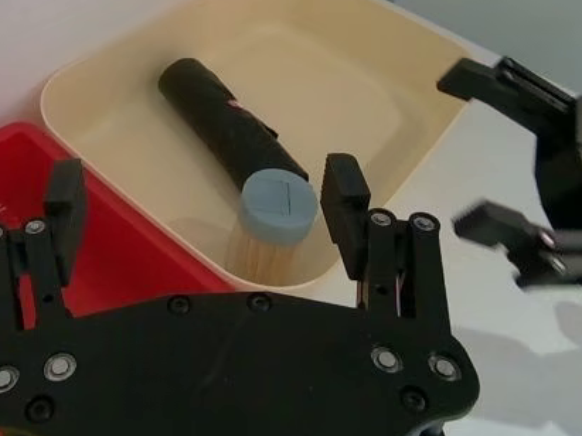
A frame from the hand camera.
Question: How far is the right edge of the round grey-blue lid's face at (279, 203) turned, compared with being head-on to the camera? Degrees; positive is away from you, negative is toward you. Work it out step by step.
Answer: Normal (right, down, forward): [0.21, -0.60, -0.77]
Result: 14

